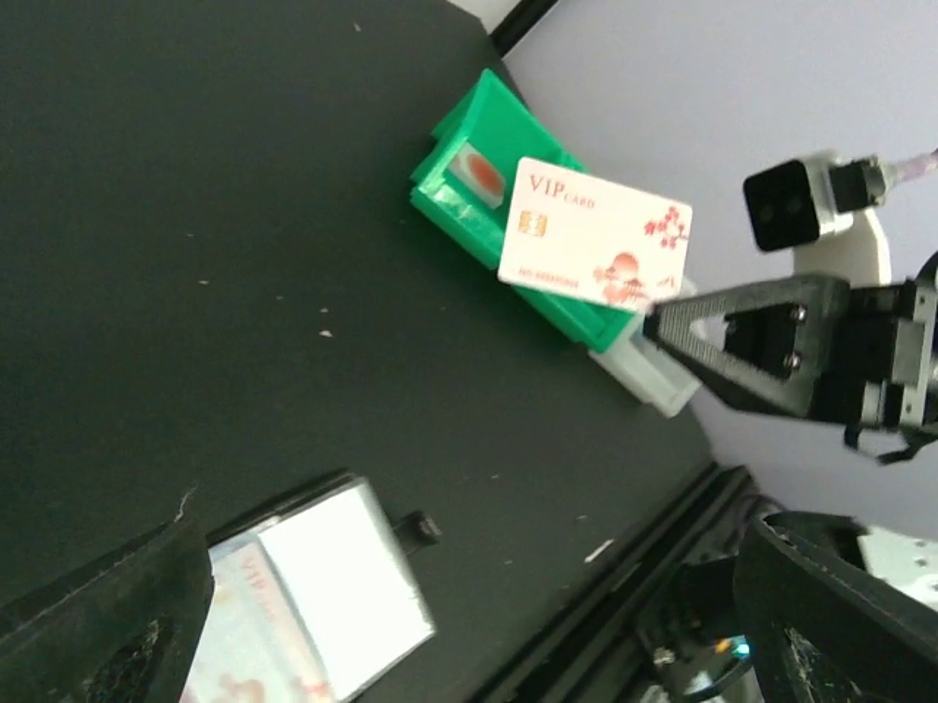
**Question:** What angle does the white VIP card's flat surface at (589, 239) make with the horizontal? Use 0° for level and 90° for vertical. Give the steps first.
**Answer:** Normal (right, down, forward): (0.20, -0.03, -0.98)
Up: (0.67, -0.44, -0.60)
Result: 42 deg.

